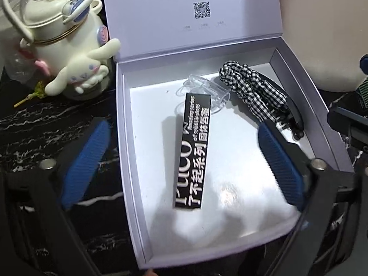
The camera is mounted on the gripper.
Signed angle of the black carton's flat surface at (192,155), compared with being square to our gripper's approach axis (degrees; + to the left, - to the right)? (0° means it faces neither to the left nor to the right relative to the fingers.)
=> 5
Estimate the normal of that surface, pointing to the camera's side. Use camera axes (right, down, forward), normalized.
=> (-0.04, 0.02, -1.00)
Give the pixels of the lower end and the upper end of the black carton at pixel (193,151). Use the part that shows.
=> (187,209) and (198,93)
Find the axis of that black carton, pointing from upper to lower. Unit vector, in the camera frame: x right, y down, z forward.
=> (-0.09, 1.00, 0.03)
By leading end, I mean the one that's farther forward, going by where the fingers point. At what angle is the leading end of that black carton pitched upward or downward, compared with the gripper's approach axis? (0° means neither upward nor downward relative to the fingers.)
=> 56° upward
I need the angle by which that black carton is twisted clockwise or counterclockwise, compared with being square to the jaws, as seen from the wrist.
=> 6° clockwise
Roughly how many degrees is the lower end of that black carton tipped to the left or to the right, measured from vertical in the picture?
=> 5° to the left
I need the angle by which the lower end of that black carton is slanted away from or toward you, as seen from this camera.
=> 5° away from me
